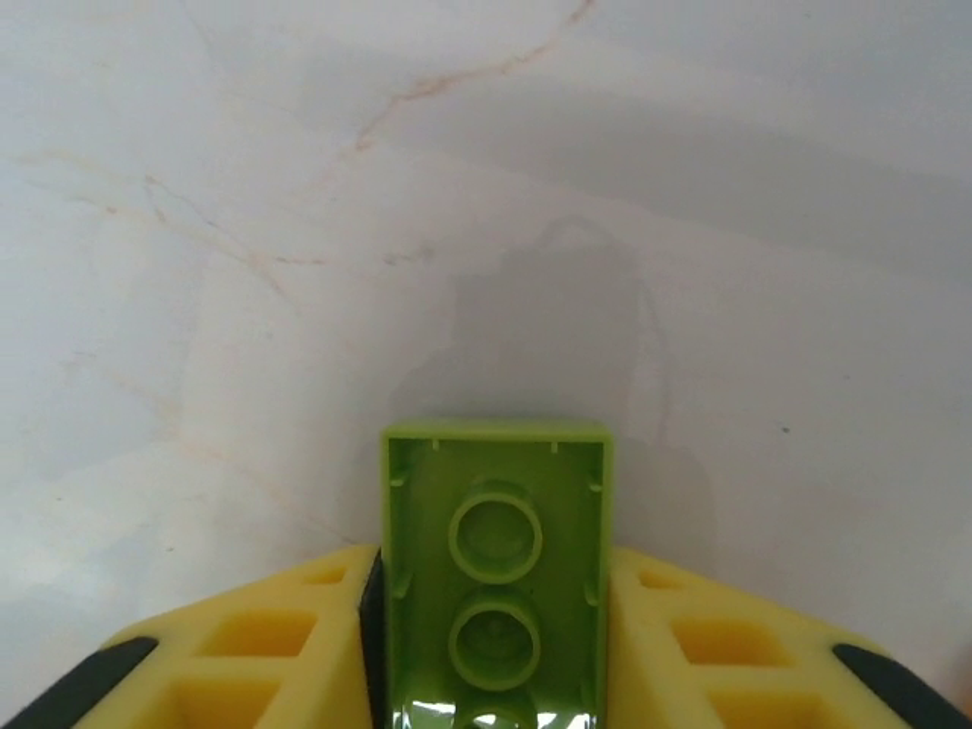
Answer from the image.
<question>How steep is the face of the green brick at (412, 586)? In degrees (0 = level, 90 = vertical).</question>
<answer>3 degrees</answer>
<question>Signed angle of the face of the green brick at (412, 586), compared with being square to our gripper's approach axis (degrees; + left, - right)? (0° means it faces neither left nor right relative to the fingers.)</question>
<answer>4</answer>
